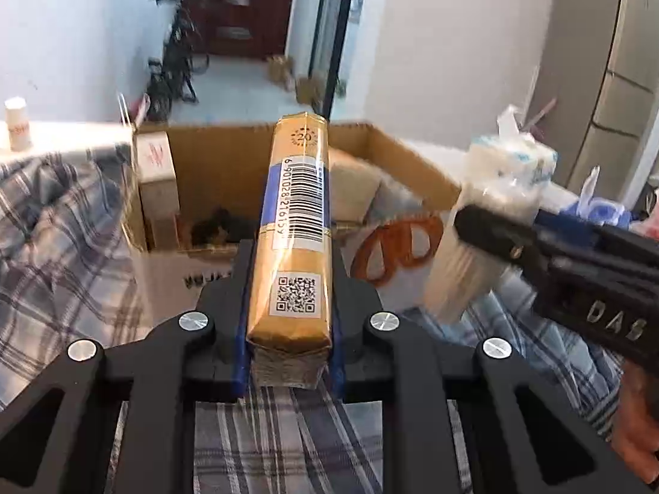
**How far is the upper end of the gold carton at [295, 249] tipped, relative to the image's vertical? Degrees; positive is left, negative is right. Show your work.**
Ends: upper [305, 112]; lower [283, 385]
Result: -5

